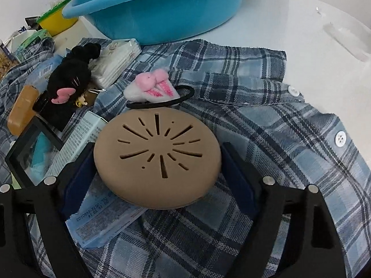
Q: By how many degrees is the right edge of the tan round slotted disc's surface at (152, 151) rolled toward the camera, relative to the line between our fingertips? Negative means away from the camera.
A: -3
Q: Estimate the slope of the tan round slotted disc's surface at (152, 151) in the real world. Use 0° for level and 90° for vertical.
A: 24°.
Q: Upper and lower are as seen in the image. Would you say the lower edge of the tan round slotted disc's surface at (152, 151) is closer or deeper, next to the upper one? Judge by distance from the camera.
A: Closer.
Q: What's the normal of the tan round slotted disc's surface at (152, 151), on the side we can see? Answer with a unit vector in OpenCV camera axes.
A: x=0.15, y=-0.68, z=-0.71
